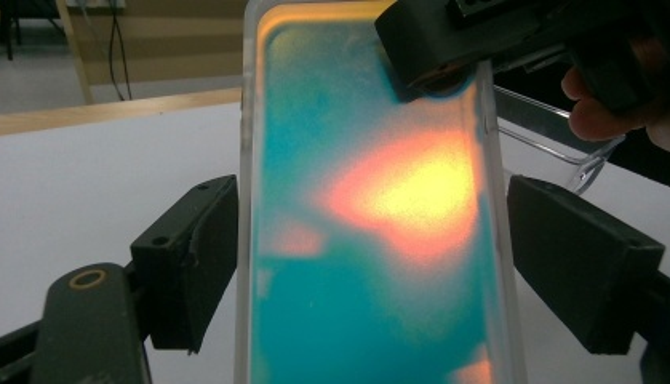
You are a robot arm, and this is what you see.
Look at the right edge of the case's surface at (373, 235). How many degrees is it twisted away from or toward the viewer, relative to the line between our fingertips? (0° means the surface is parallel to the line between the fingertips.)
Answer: 0 degrees
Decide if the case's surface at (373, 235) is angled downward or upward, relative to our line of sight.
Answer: up
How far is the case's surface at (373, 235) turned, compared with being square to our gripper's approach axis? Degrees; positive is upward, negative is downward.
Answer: 36
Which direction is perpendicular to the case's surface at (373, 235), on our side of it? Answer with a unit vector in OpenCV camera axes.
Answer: [-0.01, -0.31, -0.95]
